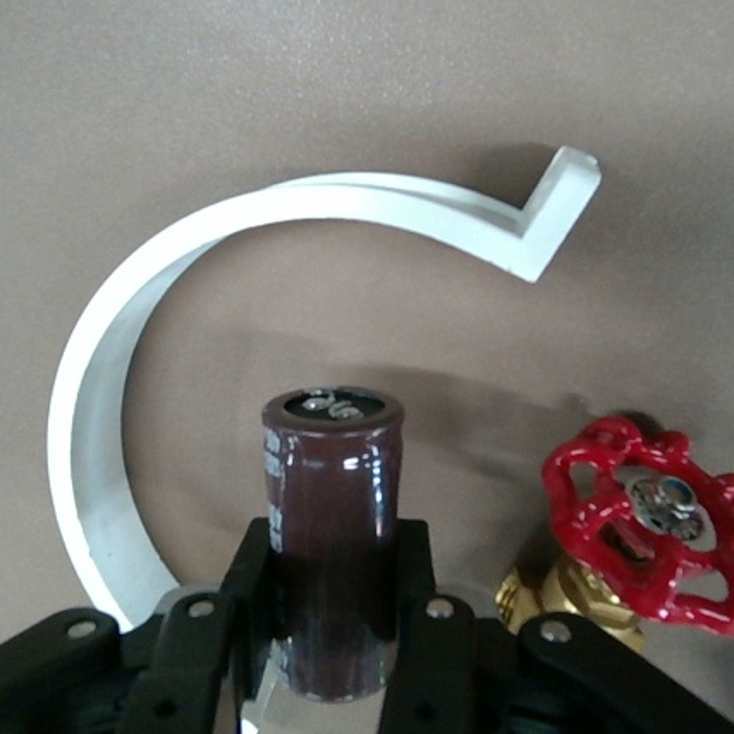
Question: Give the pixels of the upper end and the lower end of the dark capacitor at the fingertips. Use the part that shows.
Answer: (340, 387) and (330, 700)

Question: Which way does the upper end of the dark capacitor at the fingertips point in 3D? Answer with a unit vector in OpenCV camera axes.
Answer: (0.04, -0.98, -0.21)

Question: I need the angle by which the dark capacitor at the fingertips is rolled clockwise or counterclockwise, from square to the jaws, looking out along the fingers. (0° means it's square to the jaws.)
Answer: 4 degrees clockwise

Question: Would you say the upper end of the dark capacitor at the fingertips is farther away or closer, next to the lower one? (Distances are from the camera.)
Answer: closer

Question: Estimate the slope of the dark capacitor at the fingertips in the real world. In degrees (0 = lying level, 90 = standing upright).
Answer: 8 degrees

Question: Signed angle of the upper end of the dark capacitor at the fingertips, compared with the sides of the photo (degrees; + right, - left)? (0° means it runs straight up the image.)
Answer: 2

